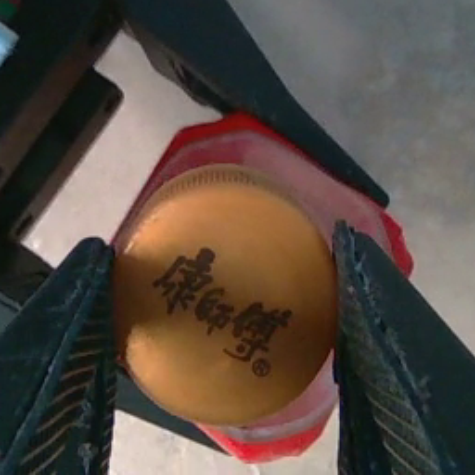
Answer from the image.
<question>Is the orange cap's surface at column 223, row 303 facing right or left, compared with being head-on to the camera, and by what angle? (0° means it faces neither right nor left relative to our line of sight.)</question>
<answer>Right by 3°.</answer>
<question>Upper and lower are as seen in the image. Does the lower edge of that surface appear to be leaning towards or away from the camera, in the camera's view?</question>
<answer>Away.</answer>
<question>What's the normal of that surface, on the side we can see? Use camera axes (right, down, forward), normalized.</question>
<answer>[0.06, 0.15, -0.99]</answer>
